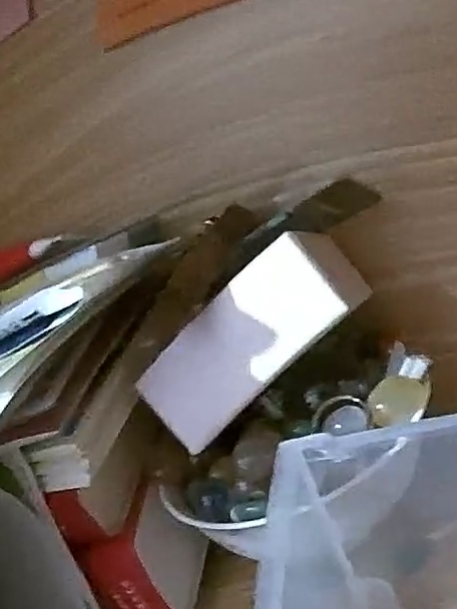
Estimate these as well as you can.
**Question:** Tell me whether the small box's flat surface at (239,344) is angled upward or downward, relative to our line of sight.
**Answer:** down

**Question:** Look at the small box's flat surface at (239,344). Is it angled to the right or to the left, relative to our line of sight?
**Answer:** left

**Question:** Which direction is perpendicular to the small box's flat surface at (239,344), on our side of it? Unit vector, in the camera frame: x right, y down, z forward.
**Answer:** (-0.28, 0.13, -0.95)

